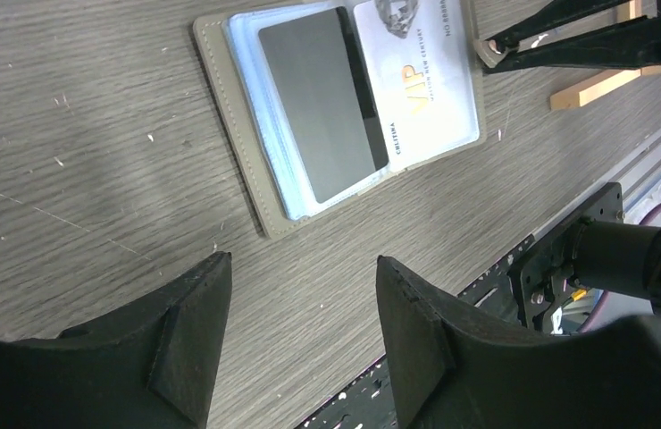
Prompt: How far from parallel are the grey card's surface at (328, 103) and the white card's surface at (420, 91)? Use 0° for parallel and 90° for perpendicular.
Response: 3°

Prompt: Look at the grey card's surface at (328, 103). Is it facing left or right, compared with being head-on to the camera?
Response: right

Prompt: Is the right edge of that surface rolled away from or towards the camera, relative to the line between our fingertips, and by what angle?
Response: 32° away

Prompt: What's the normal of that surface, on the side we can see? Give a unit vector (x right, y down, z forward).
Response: [0.58, 0.12, -0.81]

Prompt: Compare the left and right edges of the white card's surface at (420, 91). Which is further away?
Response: right

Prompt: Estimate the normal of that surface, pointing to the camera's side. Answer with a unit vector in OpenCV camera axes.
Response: [0.54, 0.16, -0.83]

